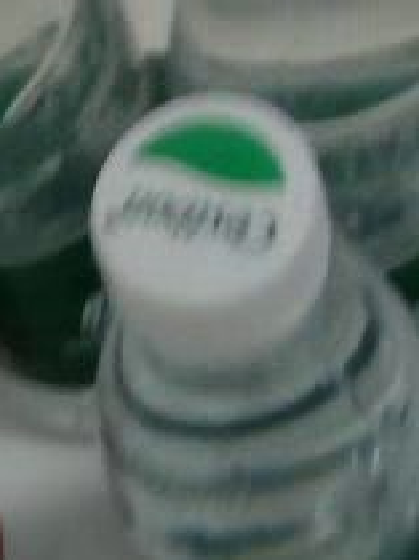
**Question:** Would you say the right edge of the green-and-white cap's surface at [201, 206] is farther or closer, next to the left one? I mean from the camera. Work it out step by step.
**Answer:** Normal (right, down, forward): x=-0.13, y=-0.37, z=-0.92
Result: closer

